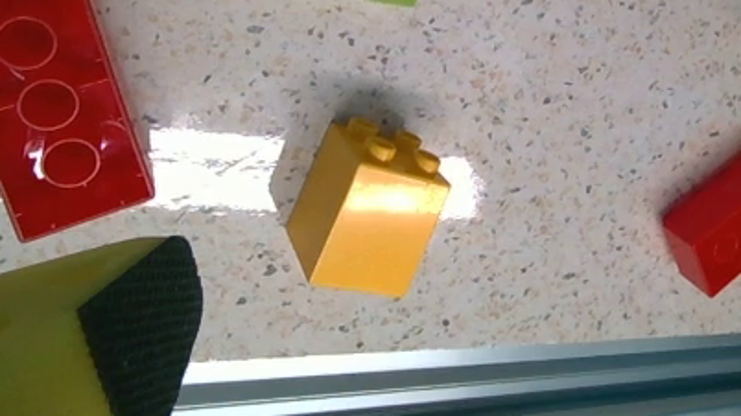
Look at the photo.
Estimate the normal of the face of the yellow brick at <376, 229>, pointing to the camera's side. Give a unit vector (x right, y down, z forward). x=0.30, y=0.47, z=-0.83
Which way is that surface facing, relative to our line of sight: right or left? right
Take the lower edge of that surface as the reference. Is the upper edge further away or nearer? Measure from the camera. nearer
